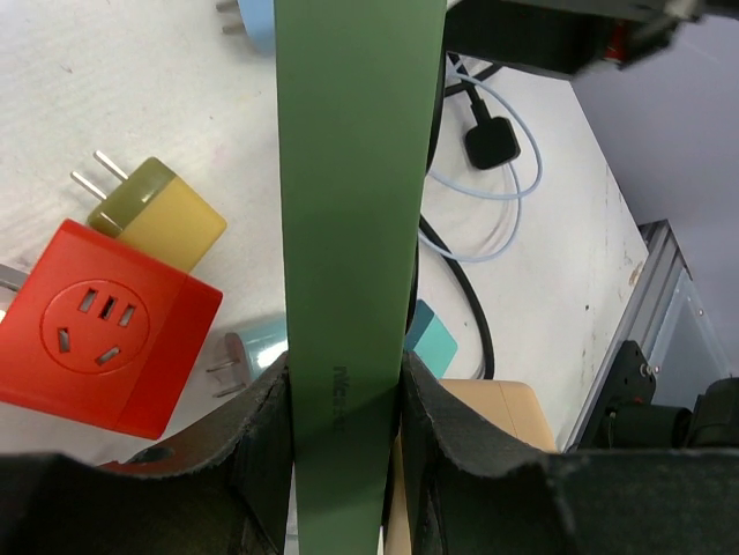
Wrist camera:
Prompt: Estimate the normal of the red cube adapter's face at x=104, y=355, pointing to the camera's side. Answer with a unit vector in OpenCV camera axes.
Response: [0.59, -0.12, -0.80]

